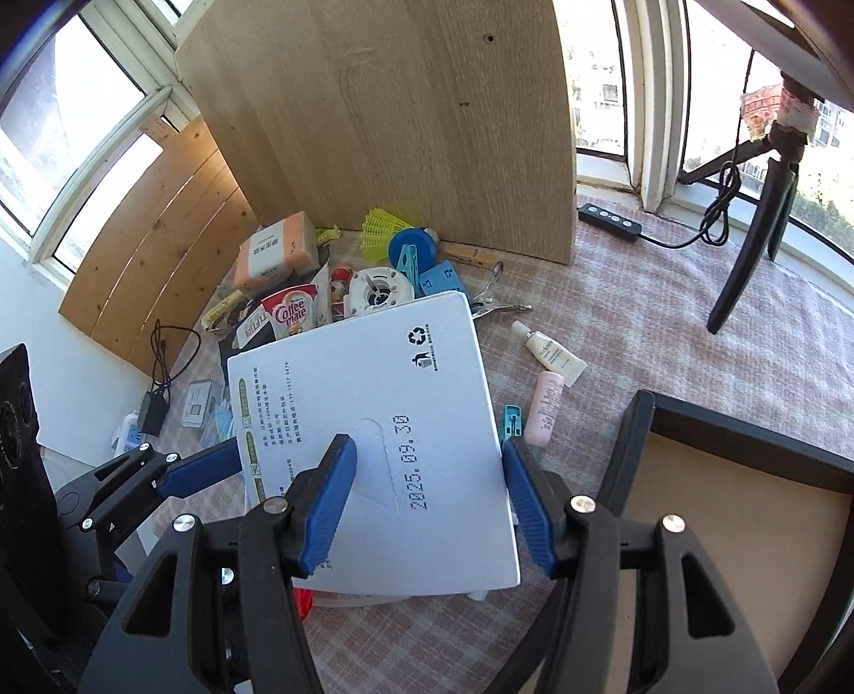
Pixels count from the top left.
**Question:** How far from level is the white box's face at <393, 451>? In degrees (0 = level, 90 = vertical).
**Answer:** 19 degrees

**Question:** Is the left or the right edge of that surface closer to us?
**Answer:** The right edge

